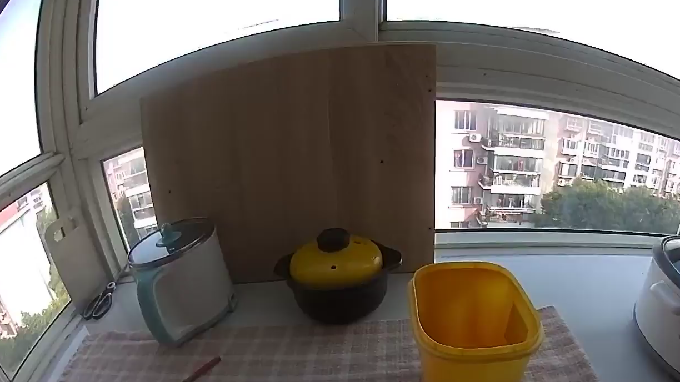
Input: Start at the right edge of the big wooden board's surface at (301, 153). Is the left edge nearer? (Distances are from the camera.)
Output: Nope
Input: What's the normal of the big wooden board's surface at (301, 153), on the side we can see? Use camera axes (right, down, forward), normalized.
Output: x=-0.12, y=0.21, z=-0.97
